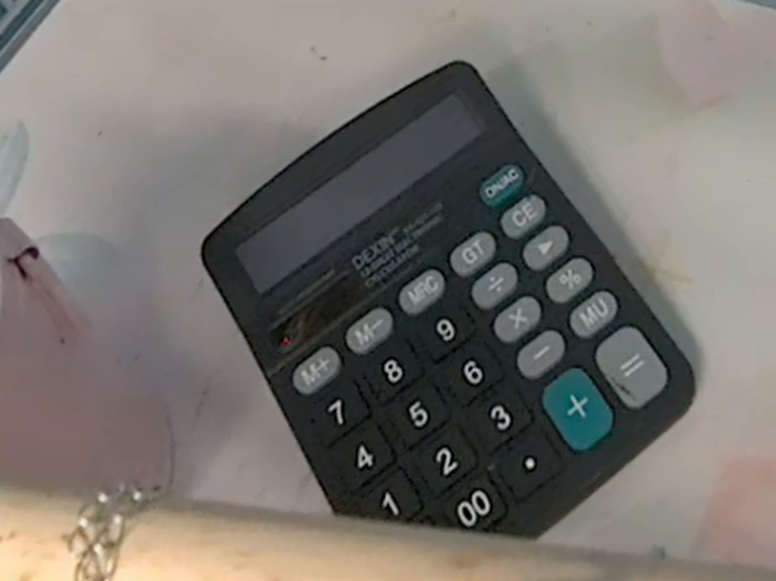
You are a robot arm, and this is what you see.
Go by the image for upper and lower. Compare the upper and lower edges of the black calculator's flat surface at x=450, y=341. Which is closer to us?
The lower edge
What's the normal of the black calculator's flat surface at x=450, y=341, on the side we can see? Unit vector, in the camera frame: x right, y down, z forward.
(-0.22, -0.37, -0.90)
